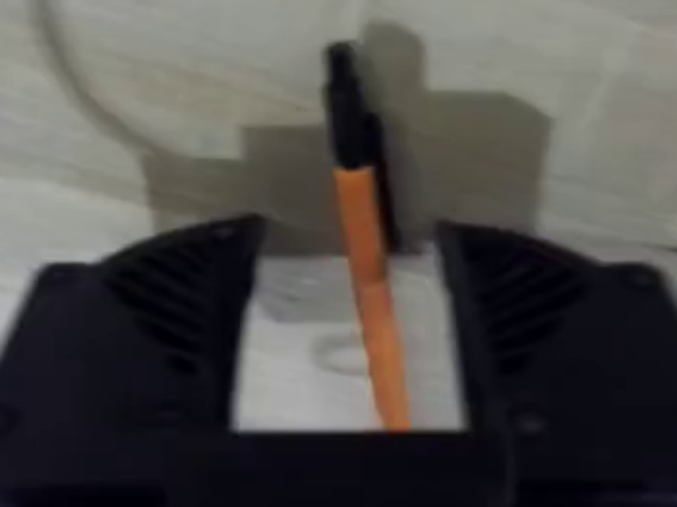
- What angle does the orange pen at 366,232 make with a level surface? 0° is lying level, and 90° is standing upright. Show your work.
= Ends: lower 392,430; upper 341,43
Axis, upper to lower (right, down, forward): [0.13, 0.78, 0.61]
Up: [-0.02, 0.60, -0.80]
Result: 1°.
